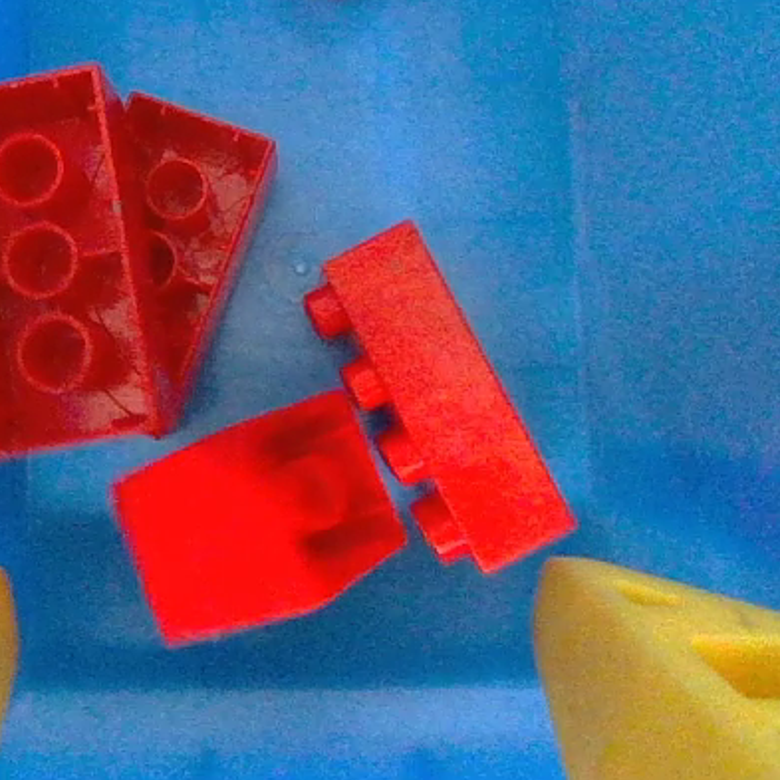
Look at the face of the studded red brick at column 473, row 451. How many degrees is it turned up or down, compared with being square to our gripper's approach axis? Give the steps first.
Normal (right, down, forward): (0.12, 0.02, -0.99)
Fingers: (-0.14, -0.52, 0.84)
Result: up by 30°
